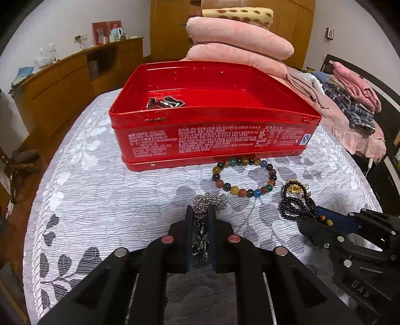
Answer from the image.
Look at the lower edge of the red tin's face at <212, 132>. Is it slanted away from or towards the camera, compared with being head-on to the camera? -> away
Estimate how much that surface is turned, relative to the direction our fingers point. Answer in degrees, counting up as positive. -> -35
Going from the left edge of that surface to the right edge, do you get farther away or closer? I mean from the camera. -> farther away
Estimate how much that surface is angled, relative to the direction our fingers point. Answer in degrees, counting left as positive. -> -14
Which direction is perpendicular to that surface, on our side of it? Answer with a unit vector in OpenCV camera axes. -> (0.20, 0.73, -0.66)
